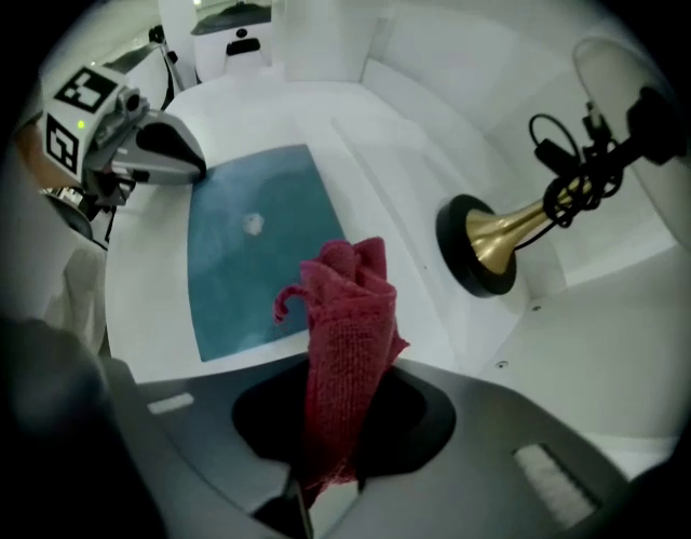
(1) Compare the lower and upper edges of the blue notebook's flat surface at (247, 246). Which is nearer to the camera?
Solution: Lower.
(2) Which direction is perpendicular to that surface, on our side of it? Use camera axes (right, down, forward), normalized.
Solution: x=0.16, y=-0.28, z=-0.95
